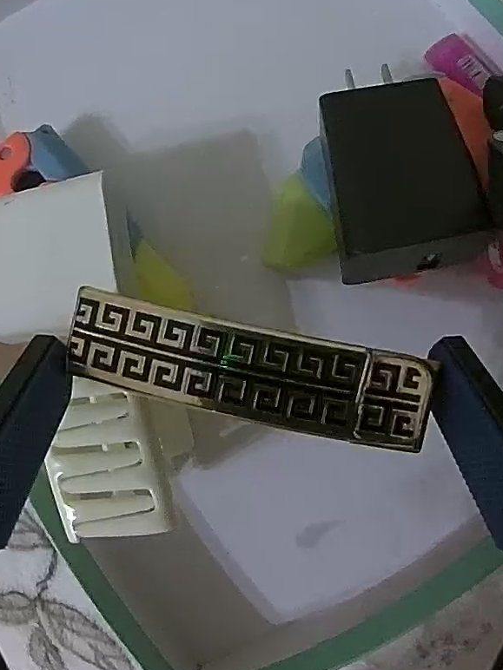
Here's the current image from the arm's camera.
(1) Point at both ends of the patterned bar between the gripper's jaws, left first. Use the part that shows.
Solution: <69, 326> and <433, 410>
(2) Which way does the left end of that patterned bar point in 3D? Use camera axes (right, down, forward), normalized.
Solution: [-0.97, -0.22, 0.10]
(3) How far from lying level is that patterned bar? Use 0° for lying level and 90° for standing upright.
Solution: 2°
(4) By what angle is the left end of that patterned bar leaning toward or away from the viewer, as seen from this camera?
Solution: away from the viewer by 5°
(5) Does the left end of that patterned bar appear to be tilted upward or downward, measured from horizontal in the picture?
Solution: upward
